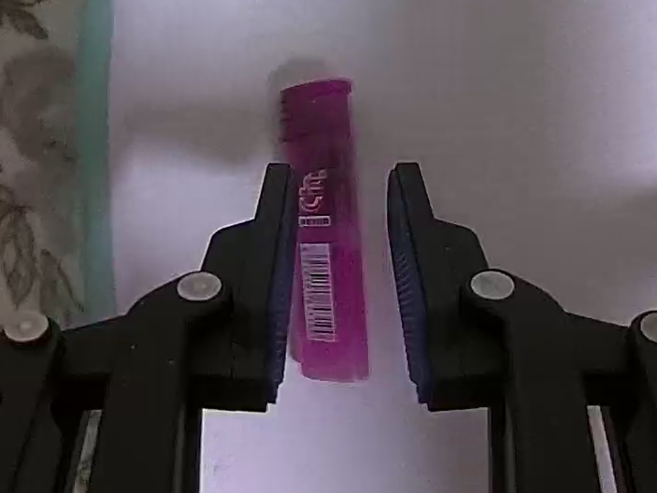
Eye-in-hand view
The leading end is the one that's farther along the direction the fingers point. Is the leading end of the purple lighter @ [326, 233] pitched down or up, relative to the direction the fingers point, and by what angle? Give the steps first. Ends: upper [314, 80]; lower [338, 384]
Axis, lower to upper (right, down, forward): (-0.08, -0.99, -0.09)
Fingers: (0.00, -0.60, 0.80)
Result: Up by 58°.
